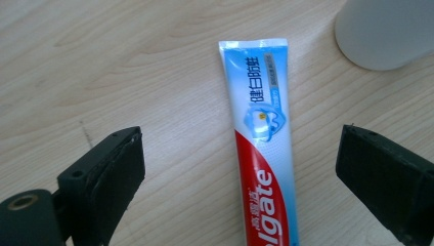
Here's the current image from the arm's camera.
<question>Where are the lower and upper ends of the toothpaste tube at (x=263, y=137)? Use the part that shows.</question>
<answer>(x=273, y=245) and (x=254, y=36)</answer>
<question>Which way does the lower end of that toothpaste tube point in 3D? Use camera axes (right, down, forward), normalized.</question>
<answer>[0.04, 0.96, -0.26]</answer>
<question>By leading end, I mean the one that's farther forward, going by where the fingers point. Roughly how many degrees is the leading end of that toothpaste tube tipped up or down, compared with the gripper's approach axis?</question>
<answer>Up by 57 degrees.</answer>
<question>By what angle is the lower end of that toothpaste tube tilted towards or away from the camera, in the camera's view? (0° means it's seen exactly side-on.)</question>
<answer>Towards the camera by 13 degrees.</answer>
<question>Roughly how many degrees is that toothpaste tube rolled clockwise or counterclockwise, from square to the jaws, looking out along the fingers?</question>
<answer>Counterclockwise by 3 degrees.</answer>
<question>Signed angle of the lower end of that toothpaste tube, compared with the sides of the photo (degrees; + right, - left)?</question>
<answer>5</answer>
